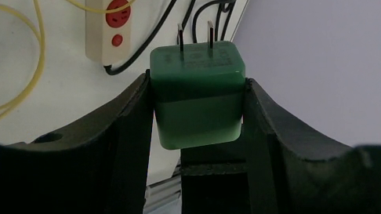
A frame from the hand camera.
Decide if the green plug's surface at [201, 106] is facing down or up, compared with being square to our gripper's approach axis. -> Up.
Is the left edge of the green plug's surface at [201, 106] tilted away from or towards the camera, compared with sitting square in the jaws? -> Towards.
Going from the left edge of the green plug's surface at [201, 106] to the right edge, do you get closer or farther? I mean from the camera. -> Farther.
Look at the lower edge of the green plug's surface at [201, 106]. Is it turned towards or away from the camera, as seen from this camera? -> Away.
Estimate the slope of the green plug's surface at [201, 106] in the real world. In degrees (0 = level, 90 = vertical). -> 47°.
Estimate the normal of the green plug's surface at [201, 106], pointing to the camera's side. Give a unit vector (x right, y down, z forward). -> x=0.12, y=0.63, z=-0.76
